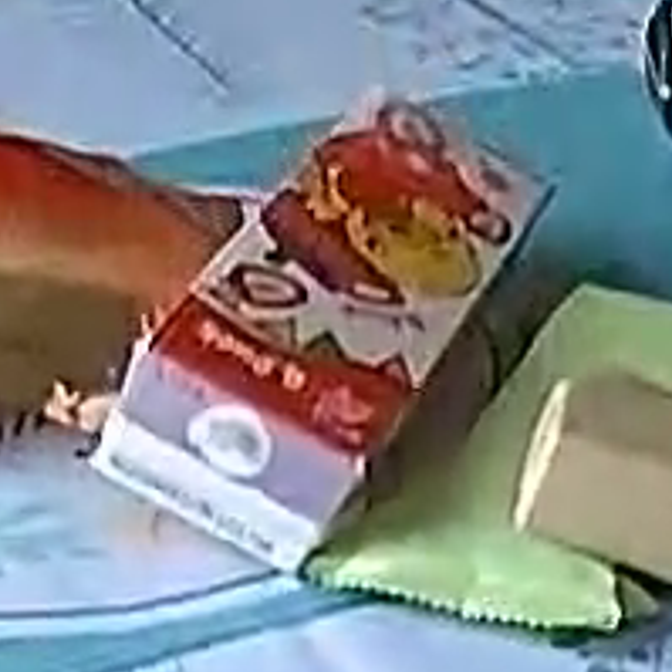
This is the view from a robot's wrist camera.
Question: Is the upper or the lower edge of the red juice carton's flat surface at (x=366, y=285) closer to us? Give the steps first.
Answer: Normal (right, down, forward): x=0.36, y=-0.71, z=-0.61
Result: Lower.

